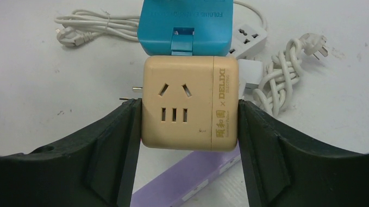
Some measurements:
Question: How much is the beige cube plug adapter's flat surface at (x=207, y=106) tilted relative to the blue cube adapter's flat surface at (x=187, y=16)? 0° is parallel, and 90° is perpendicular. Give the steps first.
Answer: Normal (right, down, forward): (-0.15, 0.06, -0.99)
Other normal: (-0.14, -0.27, -0.95)
Result: 19 degrees

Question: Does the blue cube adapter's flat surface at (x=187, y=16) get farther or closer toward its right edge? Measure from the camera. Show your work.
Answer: Normal (right, down, forward): (-0.14, -0.27, -0.95)
Result: Closer

